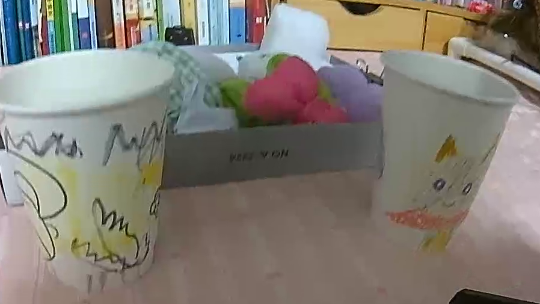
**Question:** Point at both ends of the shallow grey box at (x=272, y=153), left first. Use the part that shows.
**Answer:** (x=160, y=163) and (x=383, y=145)

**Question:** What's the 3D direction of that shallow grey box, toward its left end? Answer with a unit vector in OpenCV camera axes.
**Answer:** [-0.94, 0.08, -0.34]

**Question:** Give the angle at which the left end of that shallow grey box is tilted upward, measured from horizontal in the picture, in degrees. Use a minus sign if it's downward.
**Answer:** -5

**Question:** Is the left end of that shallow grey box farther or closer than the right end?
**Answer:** closer

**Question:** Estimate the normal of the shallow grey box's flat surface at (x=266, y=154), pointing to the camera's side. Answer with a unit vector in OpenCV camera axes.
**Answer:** [0.34, 0.47, -0.81]

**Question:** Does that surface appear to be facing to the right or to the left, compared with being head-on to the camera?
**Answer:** to the right

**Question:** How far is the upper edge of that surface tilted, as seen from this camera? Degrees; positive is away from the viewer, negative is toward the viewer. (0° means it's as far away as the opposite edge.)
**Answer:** -30

